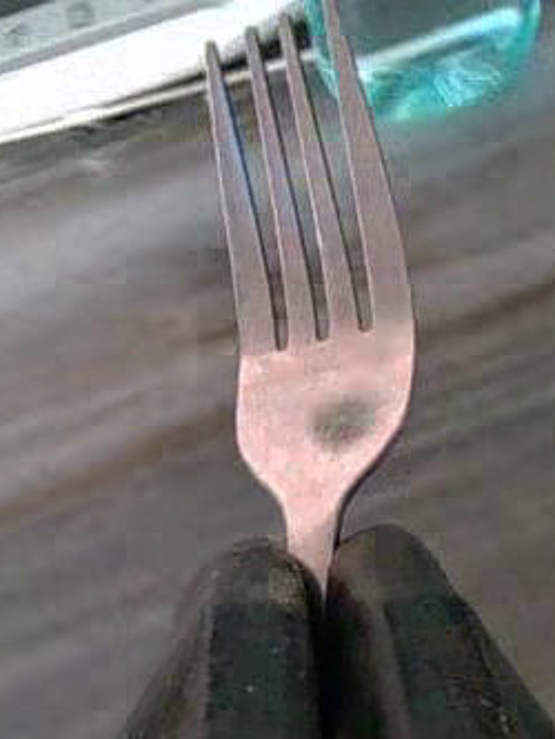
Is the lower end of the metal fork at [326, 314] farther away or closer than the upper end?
closer

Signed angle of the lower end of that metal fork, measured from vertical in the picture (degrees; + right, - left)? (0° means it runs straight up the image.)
-7

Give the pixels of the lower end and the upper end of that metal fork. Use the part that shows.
[294, 586] and [361, 2]

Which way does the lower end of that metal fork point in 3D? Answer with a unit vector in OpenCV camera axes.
(-0.11, 0.81, -0.58)

